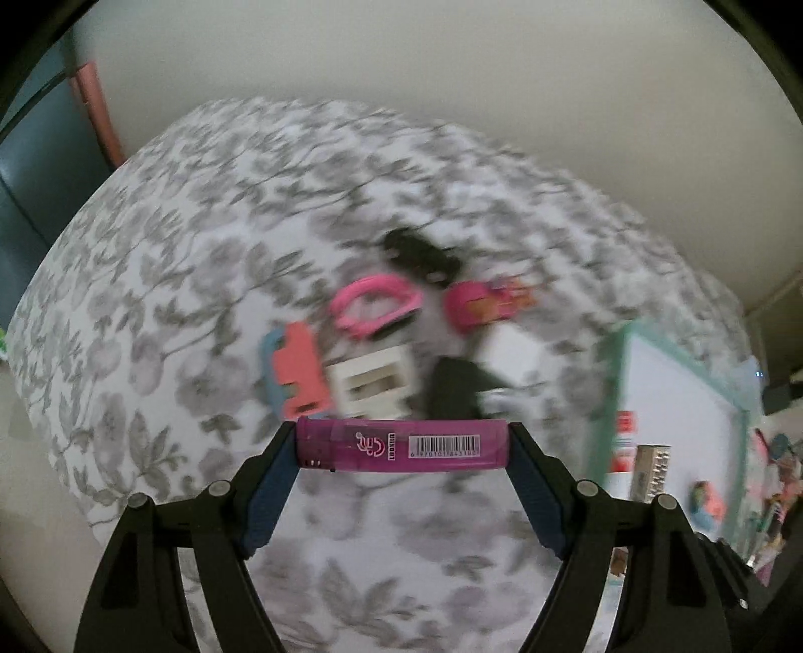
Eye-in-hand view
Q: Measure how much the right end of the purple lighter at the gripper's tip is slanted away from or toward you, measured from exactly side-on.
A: 1 degree away
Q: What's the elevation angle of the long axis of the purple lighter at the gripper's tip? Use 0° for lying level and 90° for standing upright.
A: 3 degrees
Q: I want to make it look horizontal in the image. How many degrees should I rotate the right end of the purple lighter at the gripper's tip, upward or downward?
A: turn it 1 degree up
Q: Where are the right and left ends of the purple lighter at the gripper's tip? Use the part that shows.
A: (508,445) and (295,440)
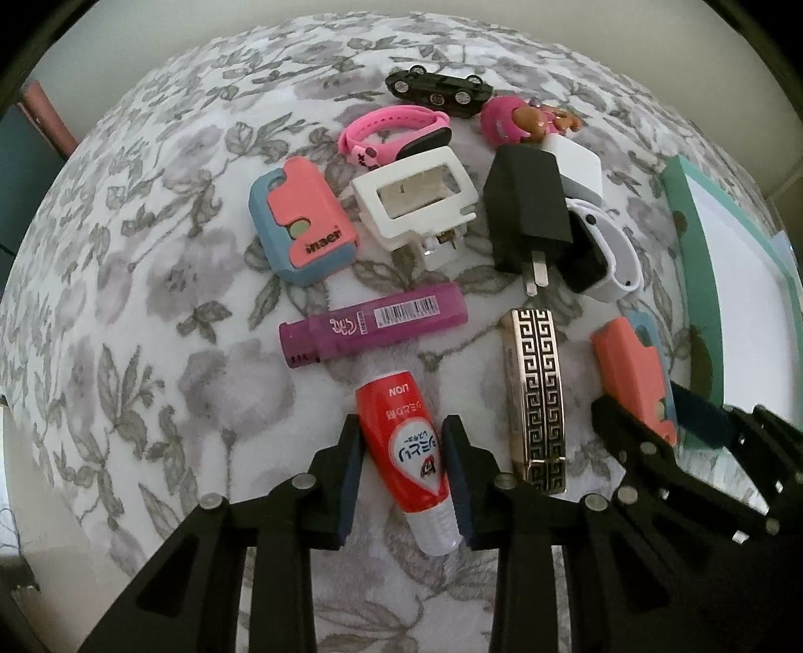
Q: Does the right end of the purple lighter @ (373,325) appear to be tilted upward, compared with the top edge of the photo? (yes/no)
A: yes
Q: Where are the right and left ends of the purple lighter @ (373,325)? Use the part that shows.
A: (464,300) and (282,351)
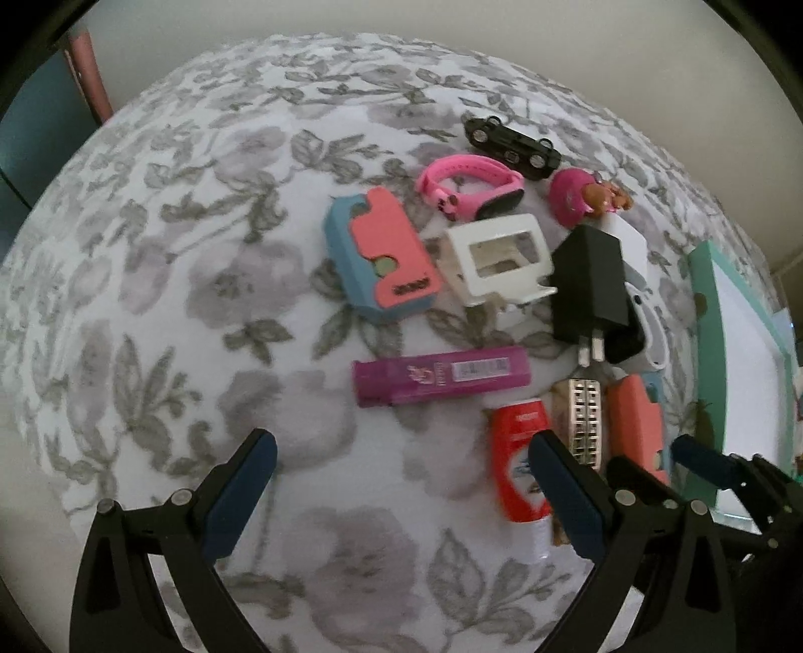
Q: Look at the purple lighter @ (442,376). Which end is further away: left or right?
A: right
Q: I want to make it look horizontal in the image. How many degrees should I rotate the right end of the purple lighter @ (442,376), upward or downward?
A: turn it 8 degrees down
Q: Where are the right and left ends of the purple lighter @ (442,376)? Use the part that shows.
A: (530,363) and (353,387)
